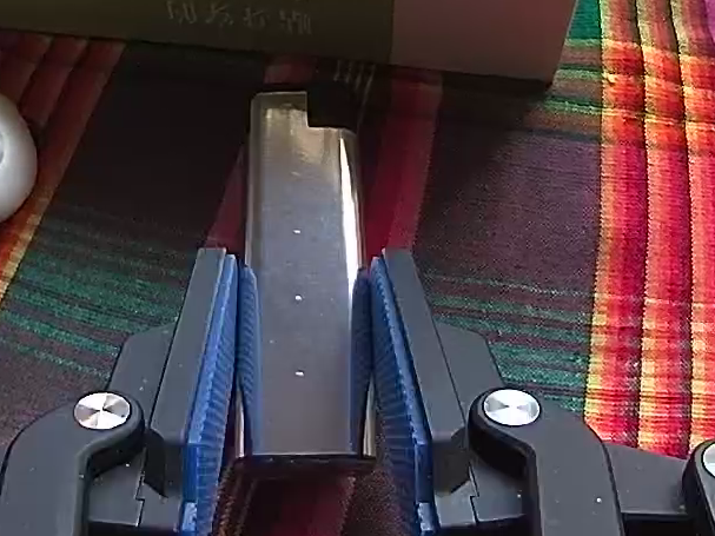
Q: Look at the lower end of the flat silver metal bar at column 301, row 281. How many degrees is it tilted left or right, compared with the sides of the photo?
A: 0 degrees.
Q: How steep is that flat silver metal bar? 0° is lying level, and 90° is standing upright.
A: 3 degrees.
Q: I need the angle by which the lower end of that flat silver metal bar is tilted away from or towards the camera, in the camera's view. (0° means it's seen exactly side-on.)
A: Towards by 29 degrees.
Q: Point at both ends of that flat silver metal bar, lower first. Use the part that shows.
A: column 300, row 468 and column 301, row 92
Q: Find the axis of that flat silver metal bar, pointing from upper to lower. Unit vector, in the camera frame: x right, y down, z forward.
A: x=0.04, y=0.88, z=-0.47
